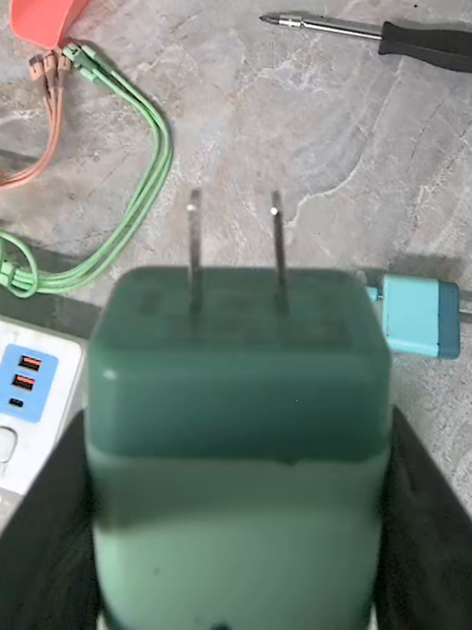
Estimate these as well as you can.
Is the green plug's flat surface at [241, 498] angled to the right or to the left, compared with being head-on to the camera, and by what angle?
0°
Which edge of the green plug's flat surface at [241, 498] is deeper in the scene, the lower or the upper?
lower
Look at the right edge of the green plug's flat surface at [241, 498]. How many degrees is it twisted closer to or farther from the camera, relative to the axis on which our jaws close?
1° closer
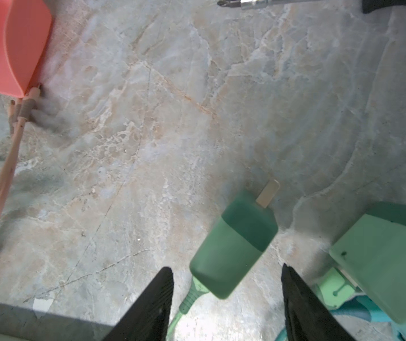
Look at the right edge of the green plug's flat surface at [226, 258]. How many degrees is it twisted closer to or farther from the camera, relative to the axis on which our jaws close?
11° closer
